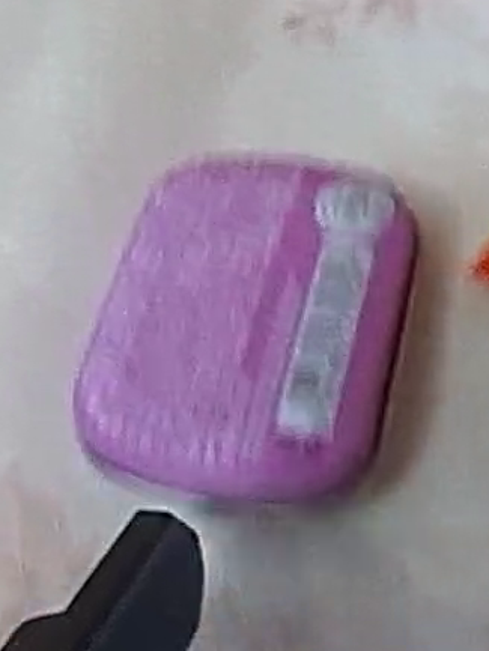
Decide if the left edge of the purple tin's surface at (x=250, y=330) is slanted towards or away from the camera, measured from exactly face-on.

Away.

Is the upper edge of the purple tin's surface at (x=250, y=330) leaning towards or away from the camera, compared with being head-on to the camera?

Away.

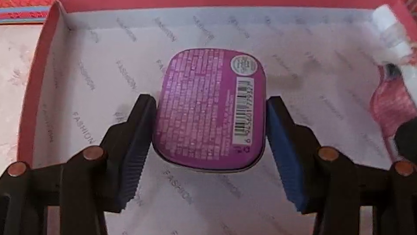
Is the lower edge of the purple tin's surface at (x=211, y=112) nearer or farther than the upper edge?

Nearer.

